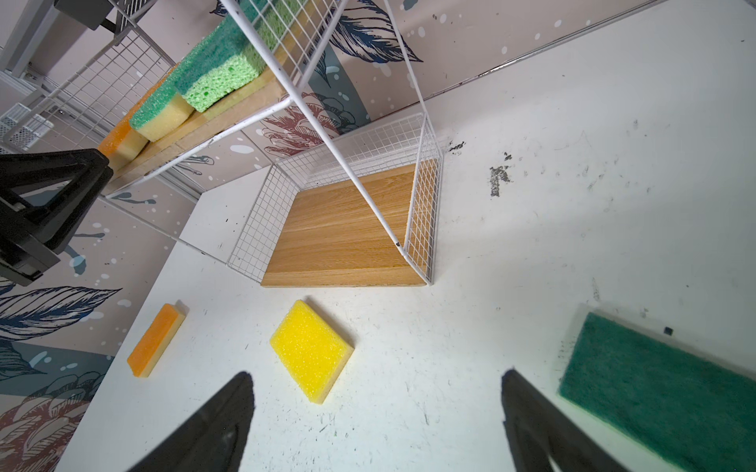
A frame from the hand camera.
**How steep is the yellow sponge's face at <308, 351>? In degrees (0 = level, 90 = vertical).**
0 degrees

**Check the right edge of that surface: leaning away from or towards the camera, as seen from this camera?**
Towards the camera

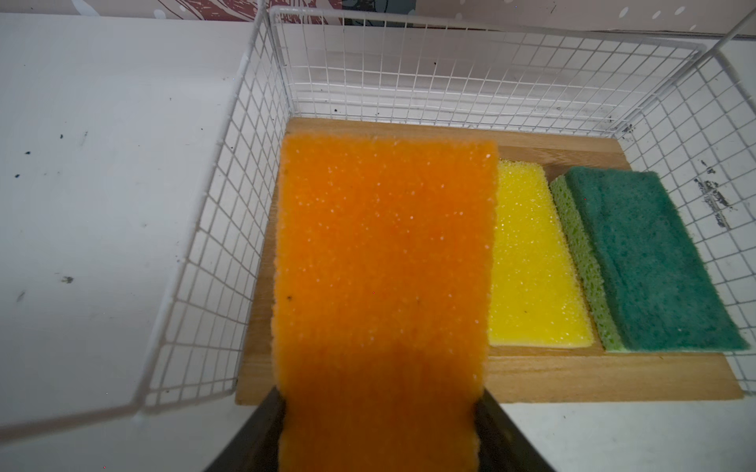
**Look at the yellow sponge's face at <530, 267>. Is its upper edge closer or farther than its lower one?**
Farther

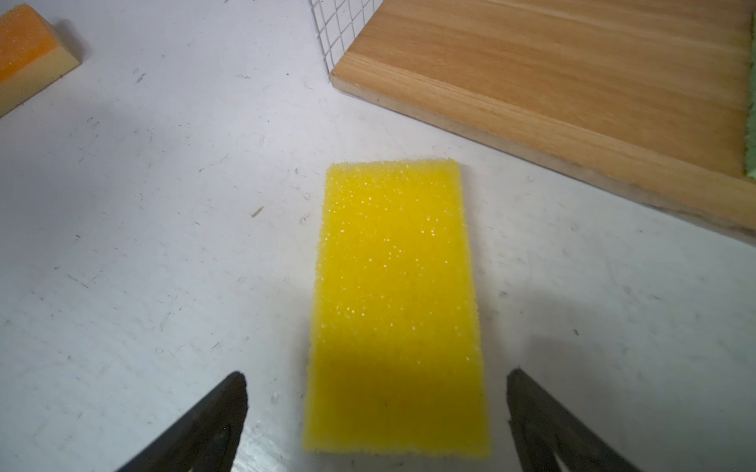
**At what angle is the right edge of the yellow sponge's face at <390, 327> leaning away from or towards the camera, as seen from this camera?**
5 degrees towards the camera

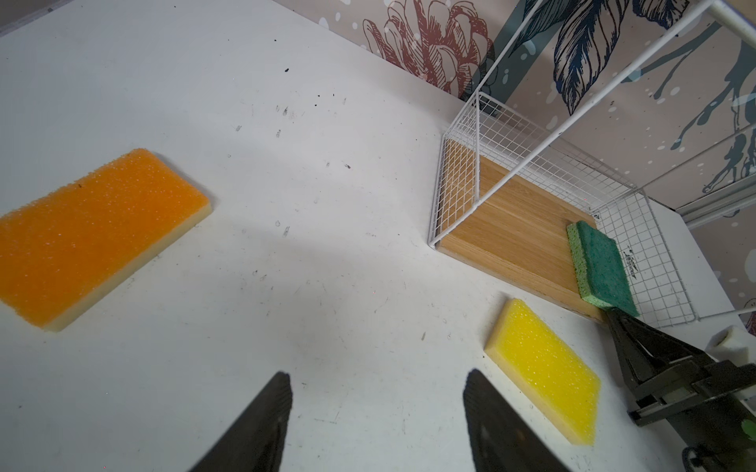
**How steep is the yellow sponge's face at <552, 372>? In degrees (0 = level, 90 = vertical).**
2 degrees

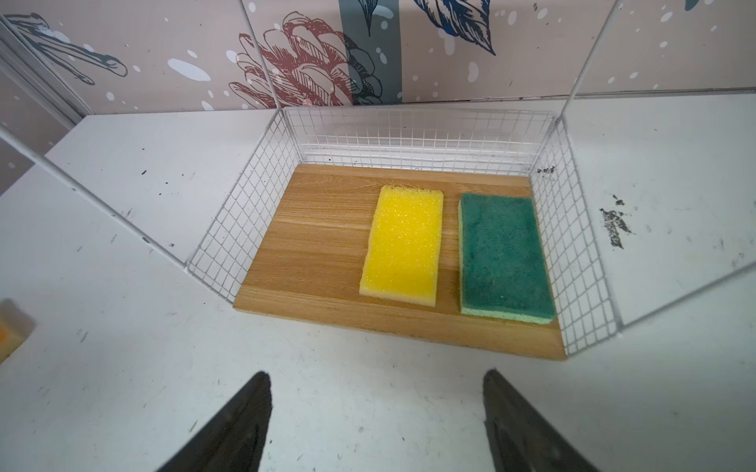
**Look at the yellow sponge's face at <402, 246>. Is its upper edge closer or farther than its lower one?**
Farther

